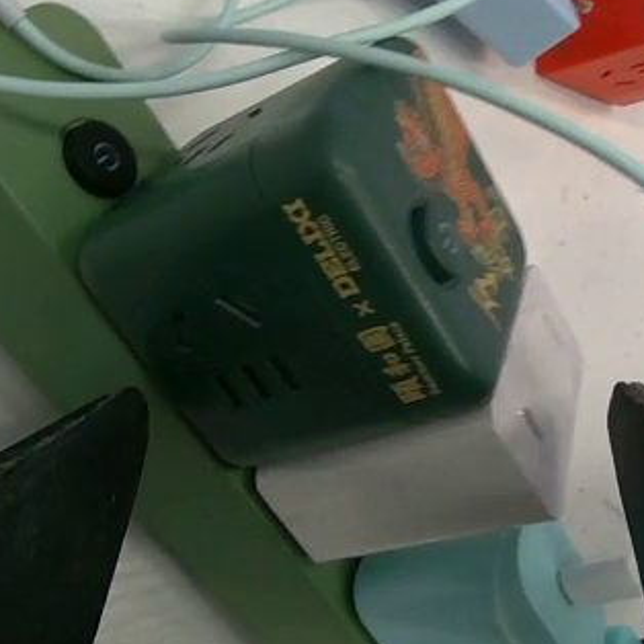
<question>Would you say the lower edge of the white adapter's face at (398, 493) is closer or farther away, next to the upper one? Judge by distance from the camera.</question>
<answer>Farther away.</answer>
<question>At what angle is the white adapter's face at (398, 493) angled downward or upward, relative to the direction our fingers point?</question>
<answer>Up by 14 degrees.</answer>
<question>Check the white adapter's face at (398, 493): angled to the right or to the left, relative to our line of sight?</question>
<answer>Left.</answer>
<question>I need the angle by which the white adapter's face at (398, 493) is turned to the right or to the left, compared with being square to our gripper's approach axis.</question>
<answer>Left by 15 degrees.</answer>
